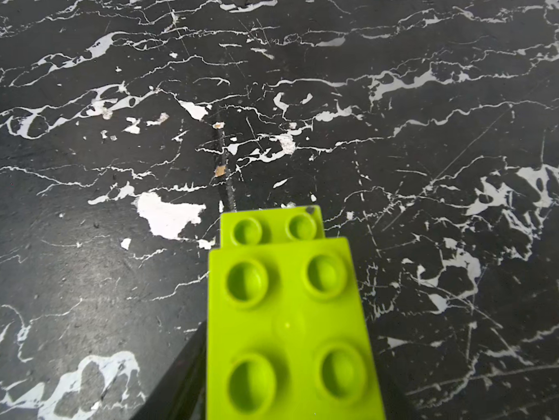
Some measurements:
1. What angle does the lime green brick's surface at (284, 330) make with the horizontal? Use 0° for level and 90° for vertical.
3°
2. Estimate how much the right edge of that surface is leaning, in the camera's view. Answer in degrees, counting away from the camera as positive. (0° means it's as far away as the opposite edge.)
3
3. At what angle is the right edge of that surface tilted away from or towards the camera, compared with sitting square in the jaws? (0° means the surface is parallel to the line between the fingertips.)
away from the camera by 2°
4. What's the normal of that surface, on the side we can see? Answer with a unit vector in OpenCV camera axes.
[0.04, -0.40, -0.92]
